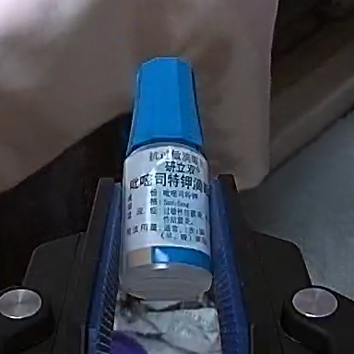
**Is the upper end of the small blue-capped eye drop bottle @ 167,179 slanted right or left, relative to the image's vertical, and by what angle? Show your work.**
Ends: upper 165,57; lower 167,300
Result: 0 degrees

